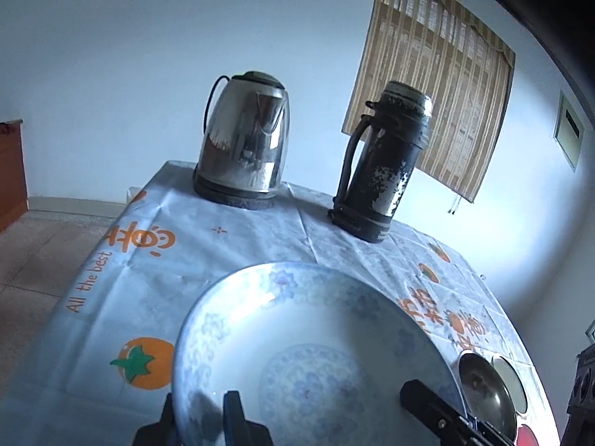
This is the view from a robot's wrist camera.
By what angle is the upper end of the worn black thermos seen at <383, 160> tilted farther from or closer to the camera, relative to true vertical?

1° closer to the camera

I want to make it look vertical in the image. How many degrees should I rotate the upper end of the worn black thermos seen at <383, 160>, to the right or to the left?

turn it 20° to the left

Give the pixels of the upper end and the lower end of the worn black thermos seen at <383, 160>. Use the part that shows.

<407, 85> and <352, 235>

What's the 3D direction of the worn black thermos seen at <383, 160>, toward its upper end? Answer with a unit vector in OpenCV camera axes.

x=0.32, y=-0.87, z=-0.38

